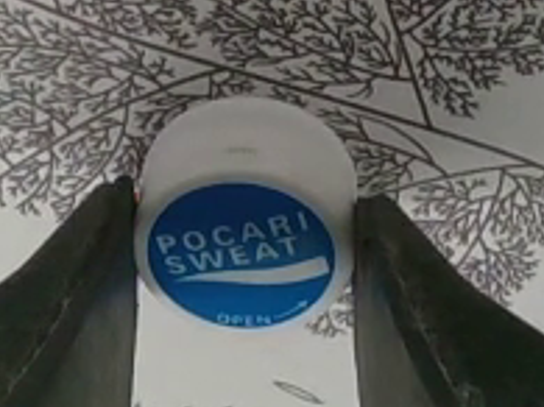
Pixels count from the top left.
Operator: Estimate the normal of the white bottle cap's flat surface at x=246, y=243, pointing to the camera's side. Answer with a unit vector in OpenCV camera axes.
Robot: (0.05, 0.51, -0.86)
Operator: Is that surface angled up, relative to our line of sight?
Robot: No
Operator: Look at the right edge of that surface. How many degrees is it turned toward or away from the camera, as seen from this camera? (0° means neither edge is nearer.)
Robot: Away by 2 degrees
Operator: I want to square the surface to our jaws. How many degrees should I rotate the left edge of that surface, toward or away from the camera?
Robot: Turn it away from the camera by 3 degrees
